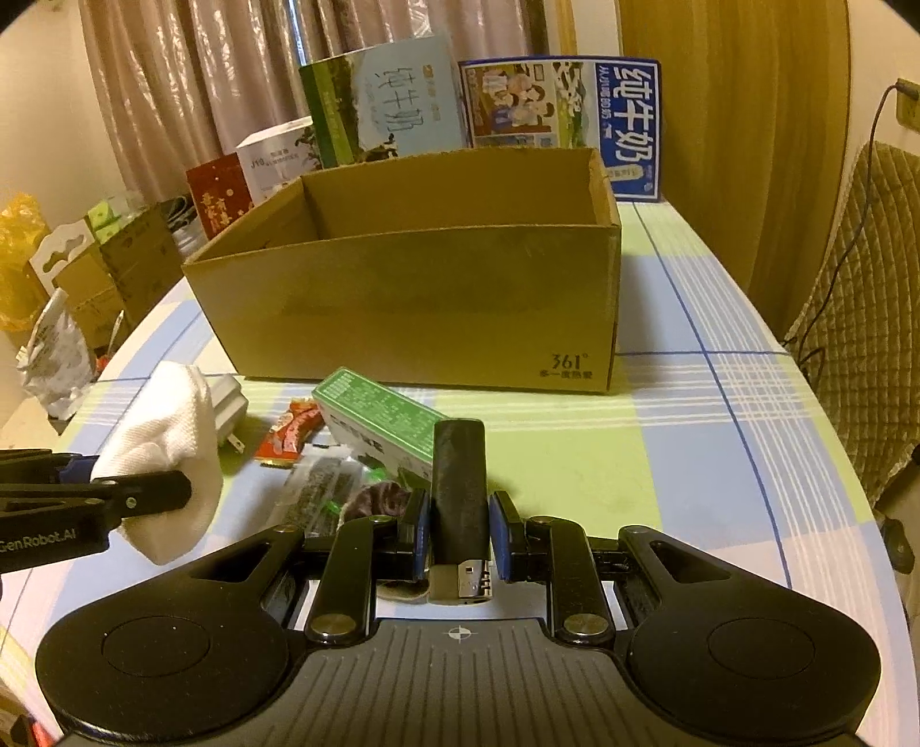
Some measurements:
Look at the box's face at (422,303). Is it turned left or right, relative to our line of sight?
Left
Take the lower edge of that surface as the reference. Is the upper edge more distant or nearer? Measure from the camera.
Nearer
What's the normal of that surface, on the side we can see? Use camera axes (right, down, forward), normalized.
(-0.20, 0.68, -0.70)
